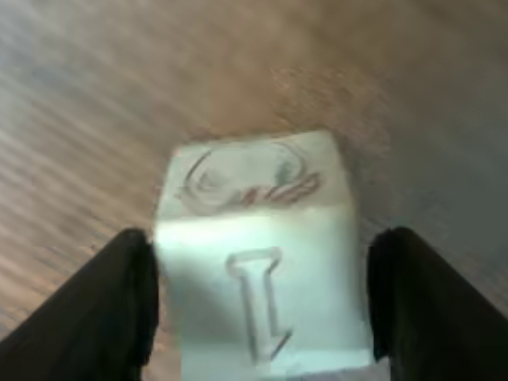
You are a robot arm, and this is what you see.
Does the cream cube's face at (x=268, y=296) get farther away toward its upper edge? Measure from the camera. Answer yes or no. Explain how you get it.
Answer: Normal (right, down, forward): (-0.03, 0.42, -0.91)
Result: No.
